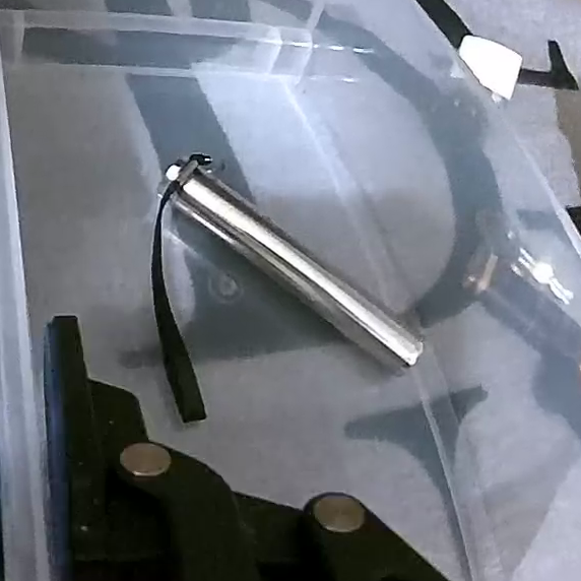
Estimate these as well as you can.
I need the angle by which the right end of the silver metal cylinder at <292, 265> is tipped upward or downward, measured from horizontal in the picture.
down by 38°
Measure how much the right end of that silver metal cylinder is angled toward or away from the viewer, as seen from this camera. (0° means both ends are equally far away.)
away by 6°
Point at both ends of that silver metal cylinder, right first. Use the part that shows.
<415, 363> and <165, 171>
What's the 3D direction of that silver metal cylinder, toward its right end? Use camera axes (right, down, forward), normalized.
[0.79, 0.60, 0.11]
